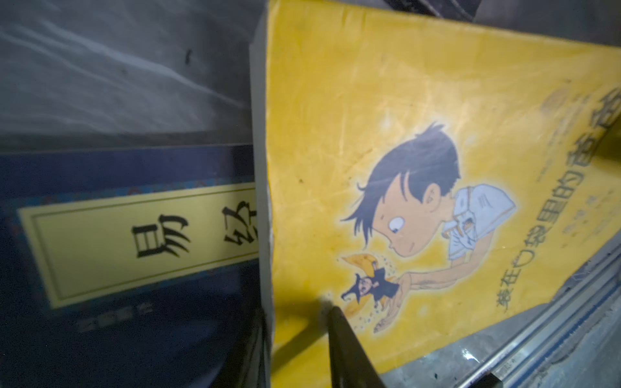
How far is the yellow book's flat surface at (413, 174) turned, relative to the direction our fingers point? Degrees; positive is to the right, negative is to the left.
18
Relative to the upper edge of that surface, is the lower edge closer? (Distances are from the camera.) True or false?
False.
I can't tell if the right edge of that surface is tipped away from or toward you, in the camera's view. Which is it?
Away.
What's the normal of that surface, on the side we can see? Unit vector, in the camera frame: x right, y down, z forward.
x=0.37, y=0.29, z=-0.88
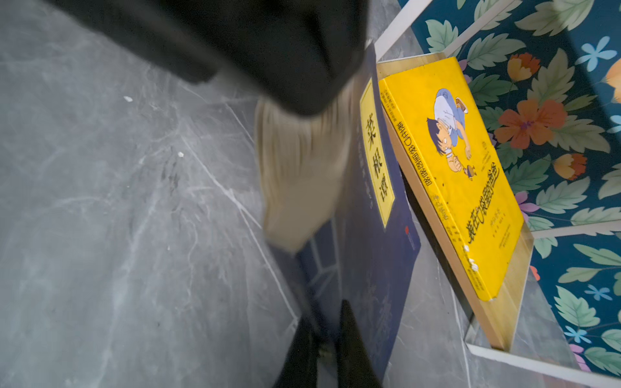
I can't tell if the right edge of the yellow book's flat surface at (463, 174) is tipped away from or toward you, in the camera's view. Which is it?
Away.
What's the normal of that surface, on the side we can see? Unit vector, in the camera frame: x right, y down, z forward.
x=0.45, y=-0.22, z=-0.86
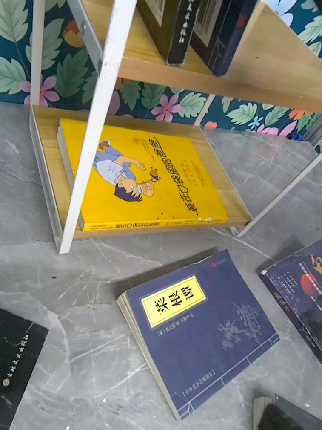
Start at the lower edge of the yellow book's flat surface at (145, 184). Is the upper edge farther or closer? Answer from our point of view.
Farther.
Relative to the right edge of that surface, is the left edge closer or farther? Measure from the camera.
Closer.
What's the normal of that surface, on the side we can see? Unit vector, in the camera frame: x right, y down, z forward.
x=0.46, y=-0.57, z=-0.69
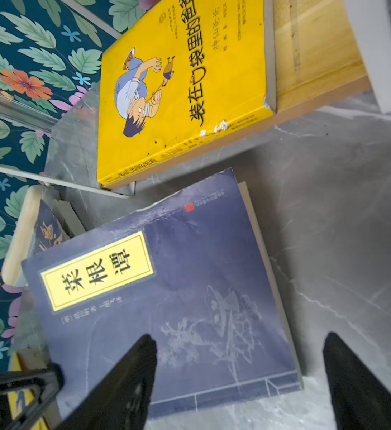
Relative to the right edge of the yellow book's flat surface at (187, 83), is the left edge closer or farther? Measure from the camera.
Farther.
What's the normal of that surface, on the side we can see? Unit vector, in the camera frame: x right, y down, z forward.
x=-0.72, y=-0.14, z=-0.68
